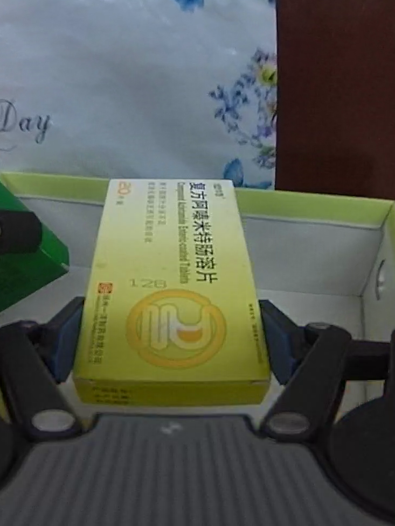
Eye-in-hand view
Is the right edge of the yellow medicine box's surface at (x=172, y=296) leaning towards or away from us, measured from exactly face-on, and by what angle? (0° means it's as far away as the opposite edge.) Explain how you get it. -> Normal (right, down, forward): [0.04, -0.70, -0.71]
Result: 0 degrees
